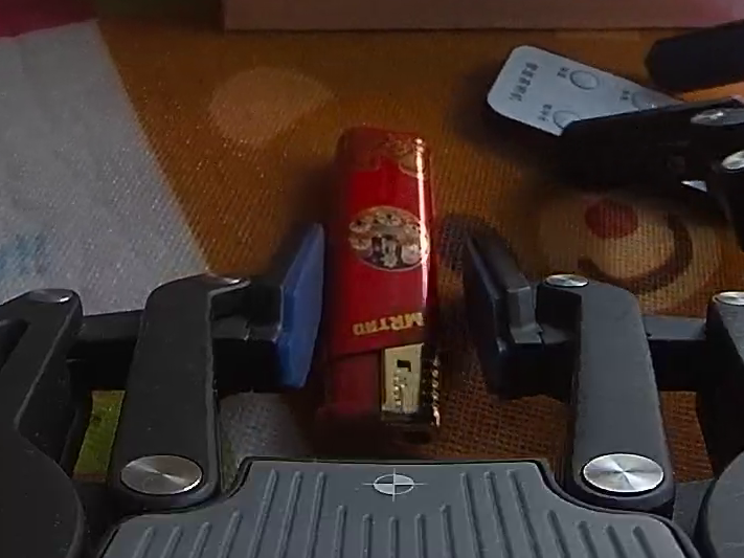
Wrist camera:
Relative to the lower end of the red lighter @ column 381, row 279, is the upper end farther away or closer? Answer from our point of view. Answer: farther away
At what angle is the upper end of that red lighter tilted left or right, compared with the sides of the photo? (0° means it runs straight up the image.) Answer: right by 2°
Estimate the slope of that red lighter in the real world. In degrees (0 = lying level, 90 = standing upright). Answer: 2°
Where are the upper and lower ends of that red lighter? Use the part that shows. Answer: column 387, row 128 and column 375, row 429
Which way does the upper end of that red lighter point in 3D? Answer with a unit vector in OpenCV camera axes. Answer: x=0.04, y=-0.80, z=0.60
